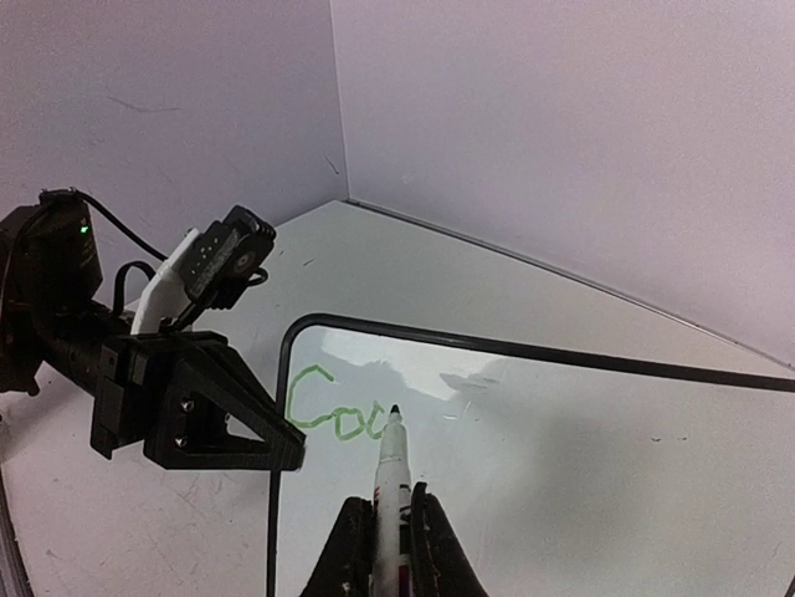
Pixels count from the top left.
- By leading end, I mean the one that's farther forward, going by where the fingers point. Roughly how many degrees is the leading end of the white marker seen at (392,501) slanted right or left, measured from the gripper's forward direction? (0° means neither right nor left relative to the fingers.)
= 1° right.
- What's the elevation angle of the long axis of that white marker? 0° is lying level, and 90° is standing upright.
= 24°.
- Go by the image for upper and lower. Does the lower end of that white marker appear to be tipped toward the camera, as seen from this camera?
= Yes.
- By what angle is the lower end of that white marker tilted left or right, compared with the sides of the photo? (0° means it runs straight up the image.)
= 1° left.
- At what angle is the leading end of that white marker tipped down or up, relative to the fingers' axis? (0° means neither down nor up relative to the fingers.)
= 15° down.
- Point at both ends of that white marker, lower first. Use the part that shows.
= (391,596) and (394,406)
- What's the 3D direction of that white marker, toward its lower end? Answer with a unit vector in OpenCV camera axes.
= x=0.00, y=0.19, z=-0.98
